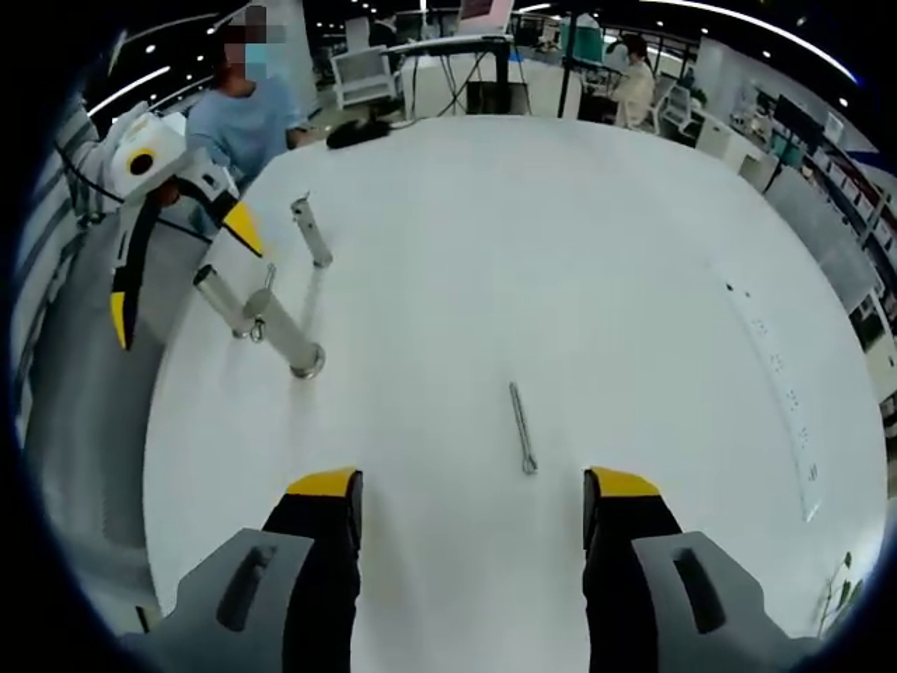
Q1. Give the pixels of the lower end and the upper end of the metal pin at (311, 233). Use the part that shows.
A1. (326, 266) and (297, 199)

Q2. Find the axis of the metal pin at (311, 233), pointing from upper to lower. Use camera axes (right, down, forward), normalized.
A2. x=0.05, y=0.53, z=0.85

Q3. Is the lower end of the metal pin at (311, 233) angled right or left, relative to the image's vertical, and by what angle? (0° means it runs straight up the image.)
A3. 24 degrees right.

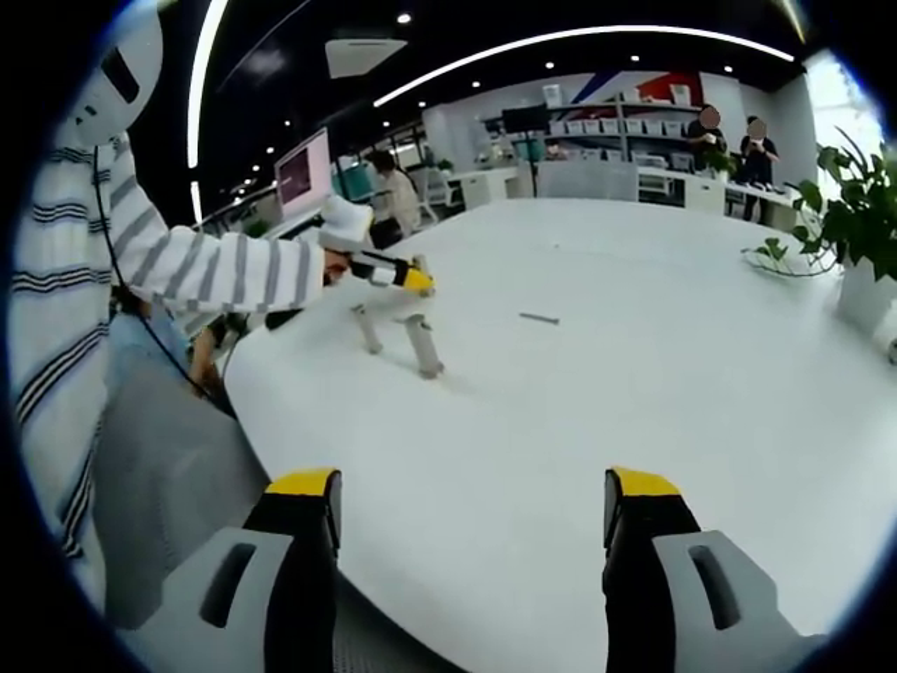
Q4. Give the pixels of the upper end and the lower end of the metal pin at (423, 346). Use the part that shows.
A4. (414, 314) and (434, 377)

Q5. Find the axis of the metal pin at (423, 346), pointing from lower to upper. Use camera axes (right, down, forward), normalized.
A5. x=-0.21, y=-0.82, z=-0.53

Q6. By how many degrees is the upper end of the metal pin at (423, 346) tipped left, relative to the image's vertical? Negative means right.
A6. 18

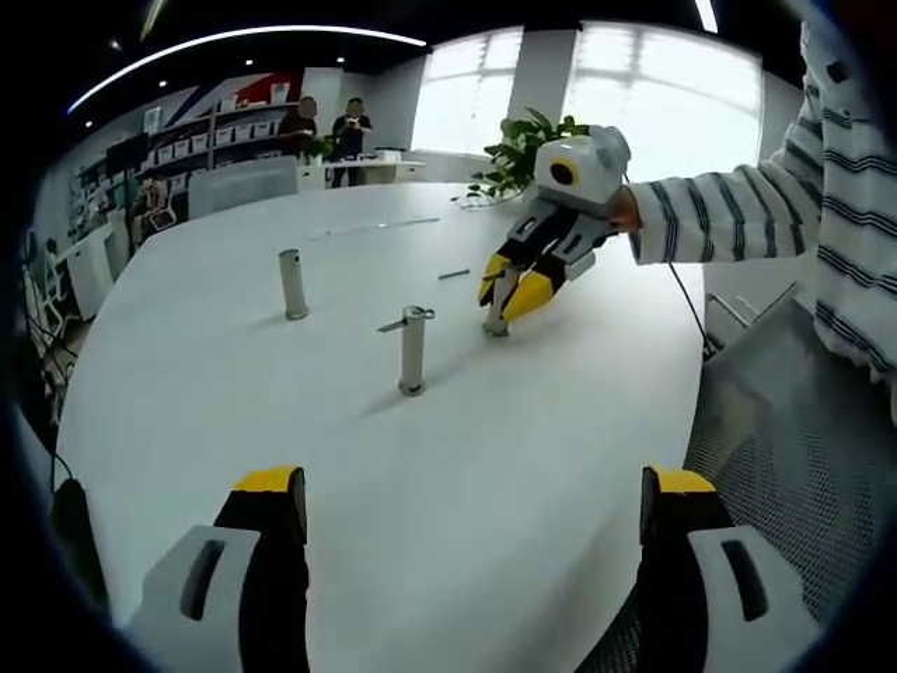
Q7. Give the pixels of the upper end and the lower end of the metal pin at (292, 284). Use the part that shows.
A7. (288, 249) and (298, 319)

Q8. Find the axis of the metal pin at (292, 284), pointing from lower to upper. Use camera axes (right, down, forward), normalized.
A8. x=0.10, y=-0.81, z=-0.58

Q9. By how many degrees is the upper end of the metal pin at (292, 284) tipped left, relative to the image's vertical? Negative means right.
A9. 9

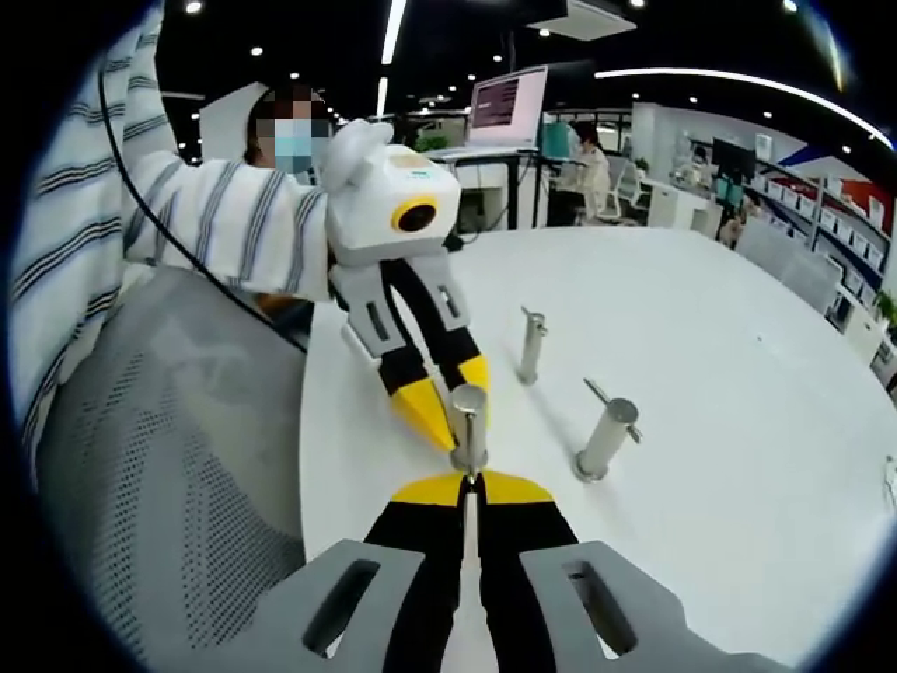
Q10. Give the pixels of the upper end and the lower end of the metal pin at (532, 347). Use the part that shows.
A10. (538, 309) and (525, 384)

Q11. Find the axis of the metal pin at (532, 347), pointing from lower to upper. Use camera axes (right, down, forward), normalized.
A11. x=-0.03, y=-0.80, z=-0.60

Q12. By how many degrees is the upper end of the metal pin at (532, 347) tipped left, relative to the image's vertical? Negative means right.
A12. -10

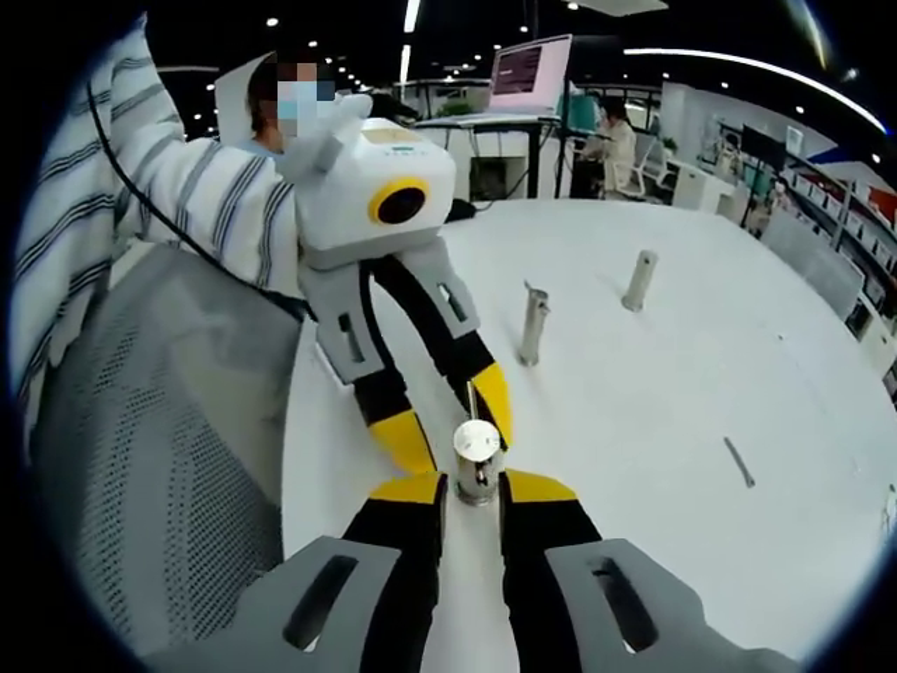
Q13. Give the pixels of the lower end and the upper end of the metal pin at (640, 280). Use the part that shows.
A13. (630, 310) and (649, 251)

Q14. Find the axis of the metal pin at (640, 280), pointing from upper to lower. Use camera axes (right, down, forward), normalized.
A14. x=0.06, y=0.73, z=0.68

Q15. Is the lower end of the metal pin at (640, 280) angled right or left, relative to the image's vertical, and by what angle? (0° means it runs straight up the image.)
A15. 19 degrees left.

